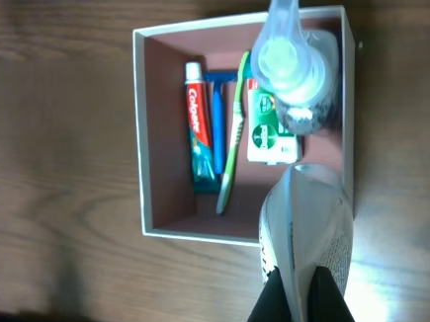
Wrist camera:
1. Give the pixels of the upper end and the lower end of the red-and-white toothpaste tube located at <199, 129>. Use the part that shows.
<193, 62> and <205, 193>
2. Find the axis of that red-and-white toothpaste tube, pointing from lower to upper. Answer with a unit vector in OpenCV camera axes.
[-0.08, -0.99, -0.13]
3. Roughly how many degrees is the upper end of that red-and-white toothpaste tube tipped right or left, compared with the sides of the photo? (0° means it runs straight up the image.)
5° left
